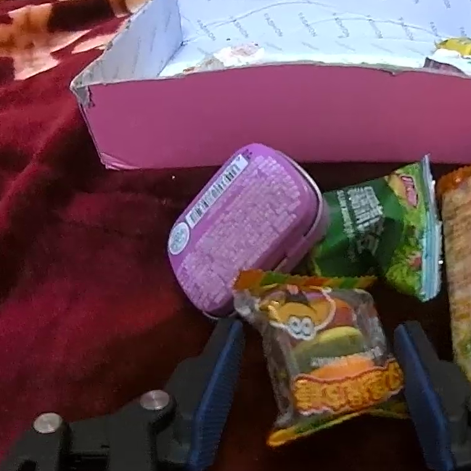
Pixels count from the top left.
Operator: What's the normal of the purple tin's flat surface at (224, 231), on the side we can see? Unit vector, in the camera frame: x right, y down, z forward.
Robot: x=-0.57, y=-0.36, z=-0.74
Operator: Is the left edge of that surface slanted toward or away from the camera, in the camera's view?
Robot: Away.
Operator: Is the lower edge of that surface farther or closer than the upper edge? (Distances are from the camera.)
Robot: Closer.
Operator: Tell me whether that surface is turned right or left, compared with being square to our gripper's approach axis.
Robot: Left.
